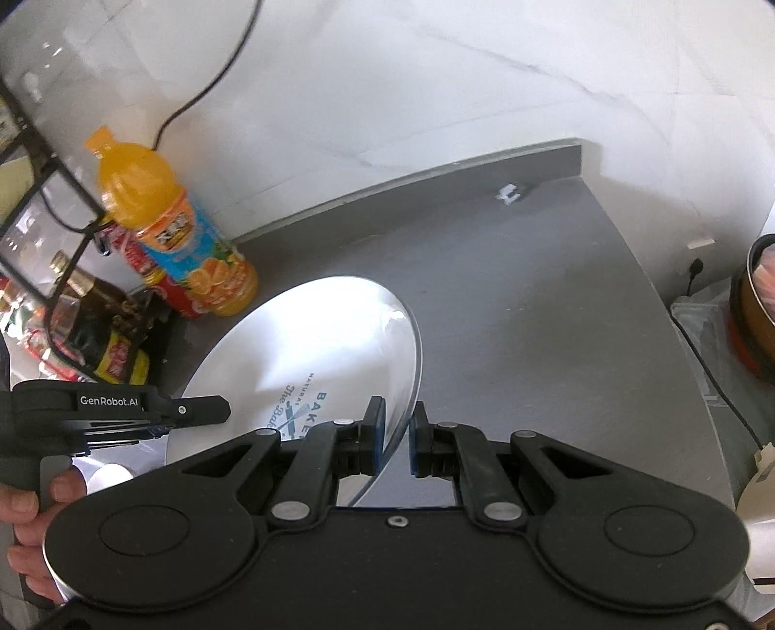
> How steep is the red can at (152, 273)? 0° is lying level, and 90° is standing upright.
81 deg
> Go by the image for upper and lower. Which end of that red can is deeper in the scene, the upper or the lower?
Lower
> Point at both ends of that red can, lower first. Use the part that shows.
(200, 320) and (108, 224)
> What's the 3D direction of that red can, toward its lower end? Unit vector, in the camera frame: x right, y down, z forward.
(0.40, 0.62, 0.68)
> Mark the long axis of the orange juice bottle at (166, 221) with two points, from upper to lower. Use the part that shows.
(94, 134) and (247, 305)
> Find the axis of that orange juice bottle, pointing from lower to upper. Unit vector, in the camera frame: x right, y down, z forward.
(-0.38, -0.57, -0.73)
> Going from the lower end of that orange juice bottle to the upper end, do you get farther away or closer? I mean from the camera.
Closer
